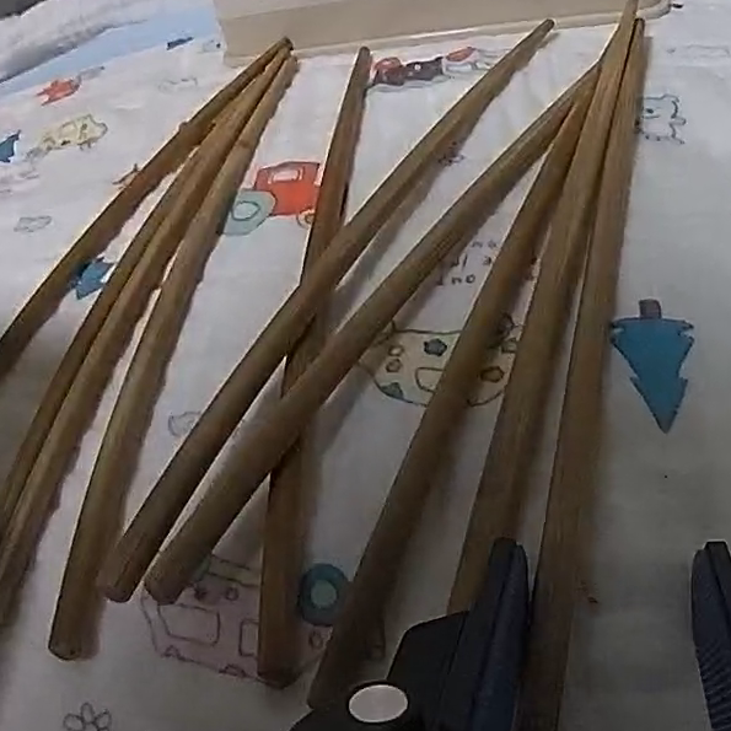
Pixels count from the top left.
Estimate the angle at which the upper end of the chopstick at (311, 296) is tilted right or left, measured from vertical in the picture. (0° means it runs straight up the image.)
Right by 38°.
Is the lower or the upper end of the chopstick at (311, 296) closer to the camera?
Lower.
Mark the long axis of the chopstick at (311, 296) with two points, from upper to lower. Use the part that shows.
(550, 21) and (108, 595)
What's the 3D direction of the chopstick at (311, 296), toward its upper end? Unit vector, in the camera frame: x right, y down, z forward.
x=0.48, y=-0.72, z=0.50
